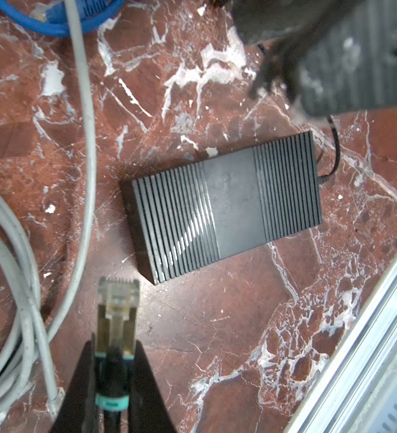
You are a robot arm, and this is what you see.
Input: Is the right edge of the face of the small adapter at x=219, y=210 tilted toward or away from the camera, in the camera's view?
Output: away
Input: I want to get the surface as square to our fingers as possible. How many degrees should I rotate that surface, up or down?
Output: turn it down by 21°
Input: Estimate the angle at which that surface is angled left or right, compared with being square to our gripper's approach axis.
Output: right by 13°
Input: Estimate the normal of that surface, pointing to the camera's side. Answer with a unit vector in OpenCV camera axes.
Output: (0.53, 0.09, -0.84)
